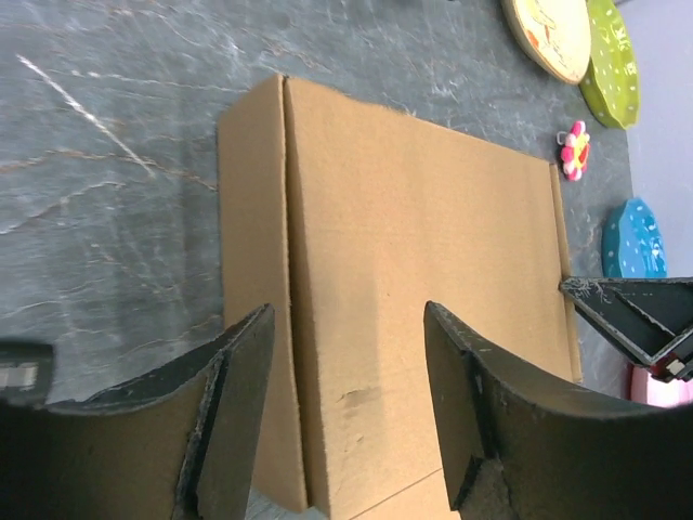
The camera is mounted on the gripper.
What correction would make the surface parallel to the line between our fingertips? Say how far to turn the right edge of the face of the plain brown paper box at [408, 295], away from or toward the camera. Turn it toward the camera by 42°.
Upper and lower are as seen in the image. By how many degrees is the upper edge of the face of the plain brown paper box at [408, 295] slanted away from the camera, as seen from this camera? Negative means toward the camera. 5
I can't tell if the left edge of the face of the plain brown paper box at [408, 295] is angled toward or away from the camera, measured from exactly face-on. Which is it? Toward.
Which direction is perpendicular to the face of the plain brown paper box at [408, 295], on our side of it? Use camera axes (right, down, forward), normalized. (0.66, -0.12, -0.74)
